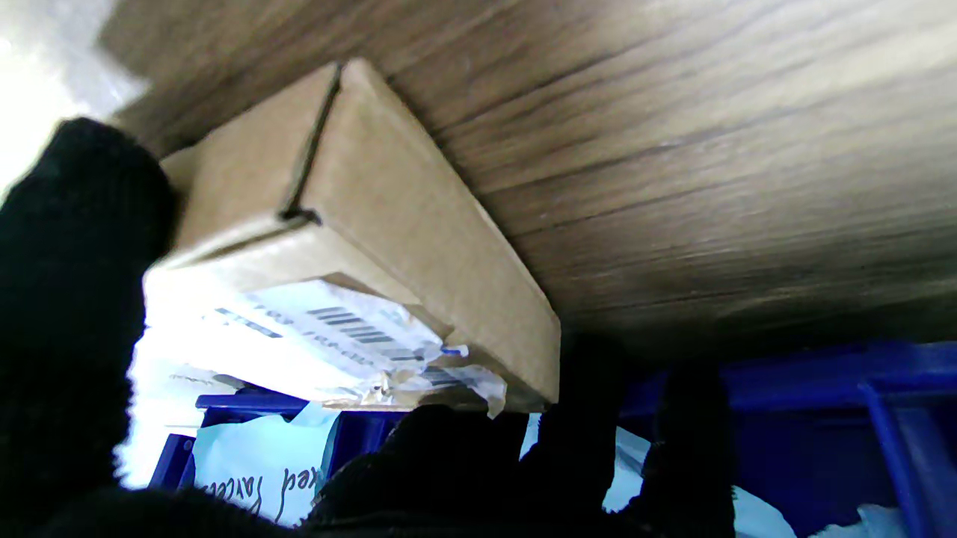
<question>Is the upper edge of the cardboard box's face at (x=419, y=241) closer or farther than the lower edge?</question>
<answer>farther</answer>
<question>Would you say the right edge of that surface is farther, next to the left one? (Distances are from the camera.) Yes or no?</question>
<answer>yes</answer>
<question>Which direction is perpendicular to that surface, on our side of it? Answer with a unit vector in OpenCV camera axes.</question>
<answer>(0.87, -0.12, -0.47)</answer>
